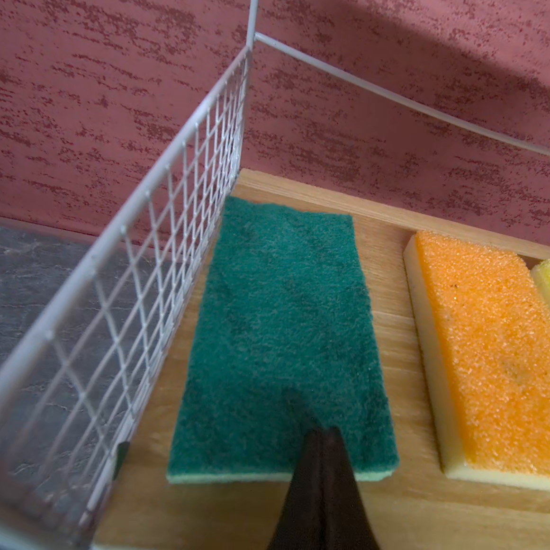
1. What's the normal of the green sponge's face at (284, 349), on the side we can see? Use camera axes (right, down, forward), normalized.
x=0.11, y=-0.66, z=-0.74
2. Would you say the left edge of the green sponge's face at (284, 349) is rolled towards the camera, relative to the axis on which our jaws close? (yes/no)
Yes.
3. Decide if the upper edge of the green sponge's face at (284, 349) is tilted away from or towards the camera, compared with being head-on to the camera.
Away.
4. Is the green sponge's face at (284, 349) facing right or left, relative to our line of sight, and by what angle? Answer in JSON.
{"direction": "right", "degrees": 8}
